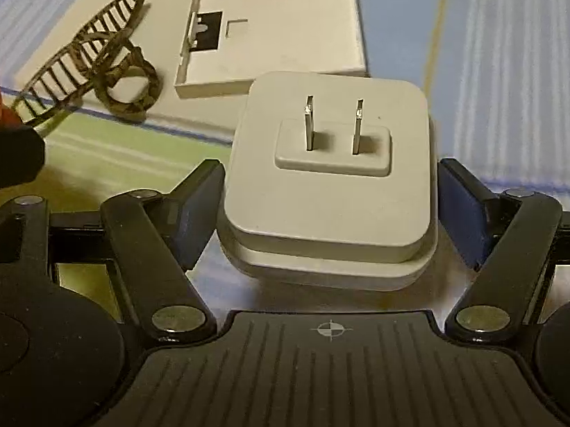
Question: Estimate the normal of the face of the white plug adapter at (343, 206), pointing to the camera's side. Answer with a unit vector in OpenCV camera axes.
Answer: x=-0.08, y=-0.47, z=-0.88

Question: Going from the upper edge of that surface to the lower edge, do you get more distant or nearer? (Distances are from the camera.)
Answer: Nearer

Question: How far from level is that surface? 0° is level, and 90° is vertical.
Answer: 5 degrees

